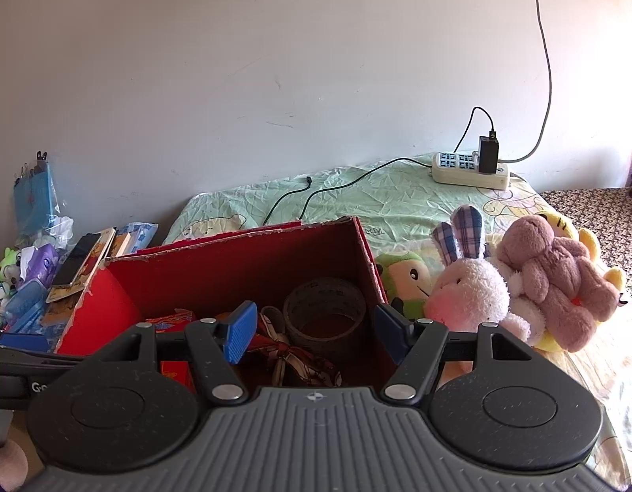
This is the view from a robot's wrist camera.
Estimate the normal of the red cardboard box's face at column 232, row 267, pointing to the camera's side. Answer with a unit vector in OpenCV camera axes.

(0.08, 0.60, -0.80)

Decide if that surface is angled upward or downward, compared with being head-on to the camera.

Downward.

